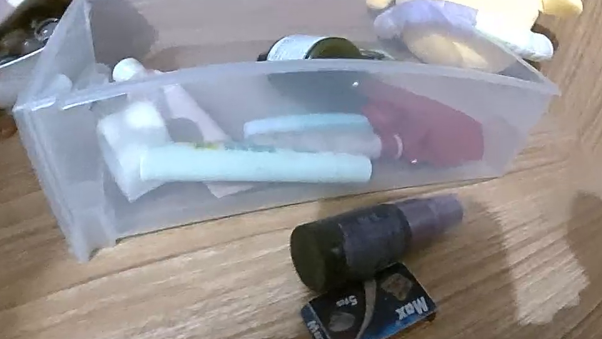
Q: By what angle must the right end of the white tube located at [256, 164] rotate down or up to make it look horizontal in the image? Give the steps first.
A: Ends: right [372, 171]; left [140, 164]
Result: turn it 2° up
